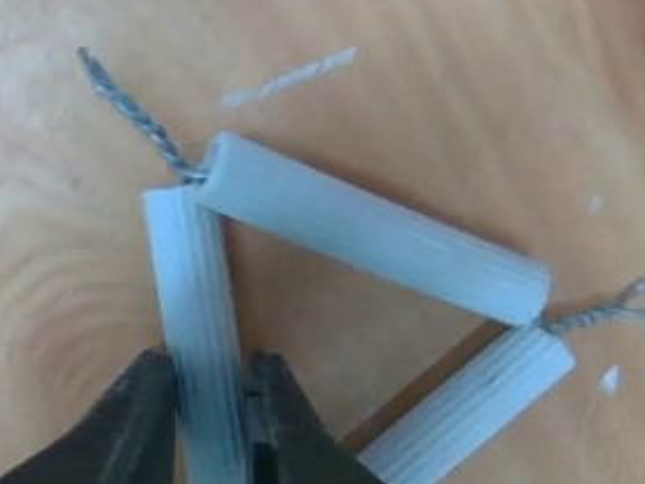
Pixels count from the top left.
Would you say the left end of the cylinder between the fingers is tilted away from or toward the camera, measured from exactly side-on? Toward the camera
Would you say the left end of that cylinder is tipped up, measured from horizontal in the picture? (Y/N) Y
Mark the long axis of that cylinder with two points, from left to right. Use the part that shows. (201, 166) and (545, 304)
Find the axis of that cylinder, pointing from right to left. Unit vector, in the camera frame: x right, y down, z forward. (-0.90, -0.36, -0.23)
